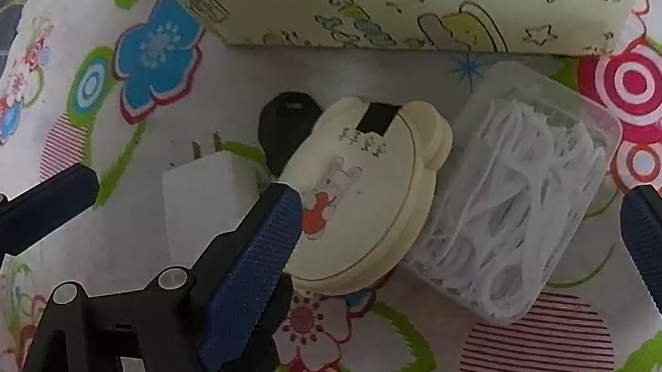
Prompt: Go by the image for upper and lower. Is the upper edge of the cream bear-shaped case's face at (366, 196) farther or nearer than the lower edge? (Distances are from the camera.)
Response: farther

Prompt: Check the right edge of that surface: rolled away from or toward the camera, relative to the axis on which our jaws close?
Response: toward

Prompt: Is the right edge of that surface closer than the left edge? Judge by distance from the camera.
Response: yes

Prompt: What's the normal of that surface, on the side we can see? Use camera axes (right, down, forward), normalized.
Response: [-0.63, -0.44, -0.64]

